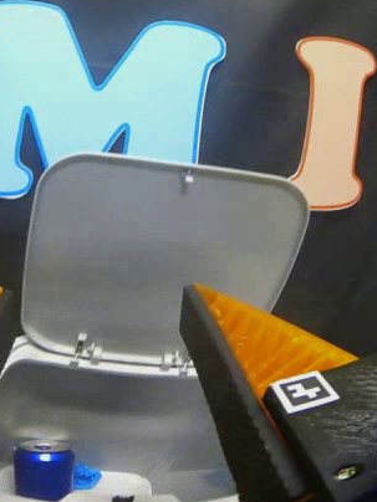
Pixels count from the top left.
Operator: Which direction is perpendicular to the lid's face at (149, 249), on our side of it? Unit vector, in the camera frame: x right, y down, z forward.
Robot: (0.14, 0.44, -0.89)
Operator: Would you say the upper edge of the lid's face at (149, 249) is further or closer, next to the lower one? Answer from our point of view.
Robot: Closer
